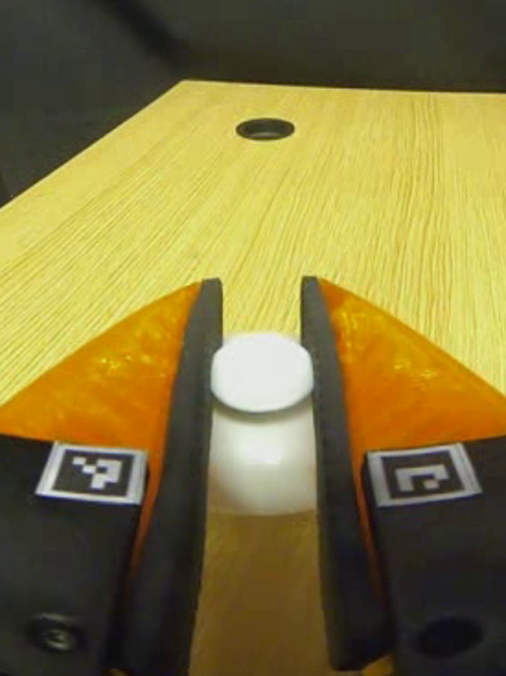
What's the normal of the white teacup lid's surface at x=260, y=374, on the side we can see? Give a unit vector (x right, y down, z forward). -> x=-0.02, y=-0.71, z=-0.70
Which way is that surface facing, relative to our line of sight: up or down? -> Up
